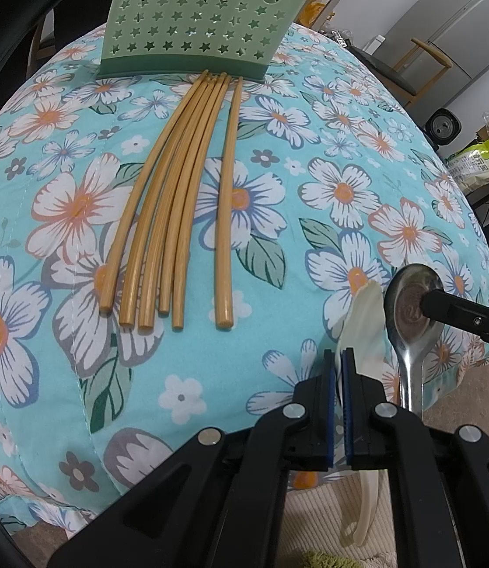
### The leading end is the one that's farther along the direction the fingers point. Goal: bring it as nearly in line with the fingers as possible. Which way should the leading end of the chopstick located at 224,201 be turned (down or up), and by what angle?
turn it down by 54°

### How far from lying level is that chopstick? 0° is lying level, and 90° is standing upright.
1°

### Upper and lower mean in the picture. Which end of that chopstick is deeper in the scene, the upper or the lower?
upper

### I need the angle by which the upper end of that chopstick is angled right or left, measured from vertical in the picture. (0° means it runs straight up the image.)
right by 4°

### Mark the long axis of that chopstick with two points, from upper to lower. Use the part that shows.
241,77 and 225,328

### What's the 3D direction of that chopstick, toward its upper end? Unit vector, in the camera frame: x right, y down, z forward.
[-0.06, -0.90, 0.43]

